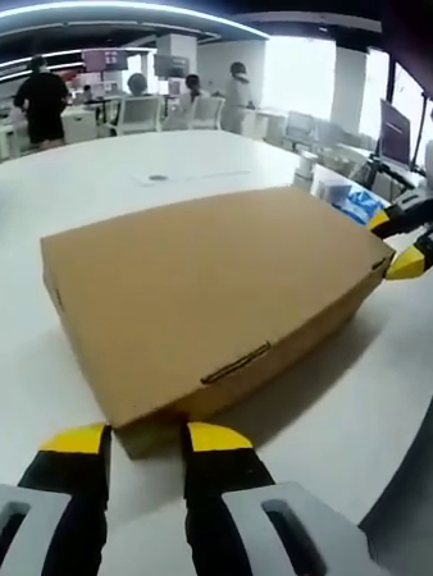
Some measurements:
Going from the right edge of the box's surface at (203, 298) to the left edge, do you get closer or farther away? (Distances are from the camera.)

Closer.

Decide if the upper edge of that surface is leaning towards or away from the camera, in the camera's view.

Away from the camera.

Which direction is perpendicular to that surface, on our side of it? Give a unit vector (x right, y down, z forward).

x=0.17, y=-0.72, z=-0.67

